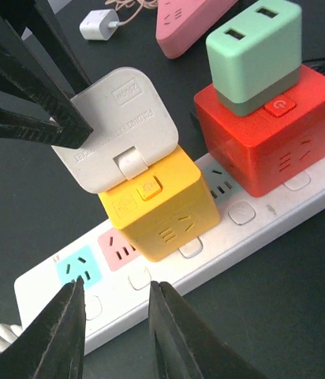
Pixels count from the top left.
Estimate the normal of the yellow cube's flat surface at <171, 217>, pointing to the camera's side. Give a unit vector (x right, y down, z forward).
x=0.49, y=0.64, z=-0.59
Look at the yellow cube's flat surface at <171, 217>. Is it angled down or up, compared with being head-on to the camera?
down
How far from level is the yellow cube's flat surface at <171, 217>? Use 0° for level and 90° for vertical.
88°
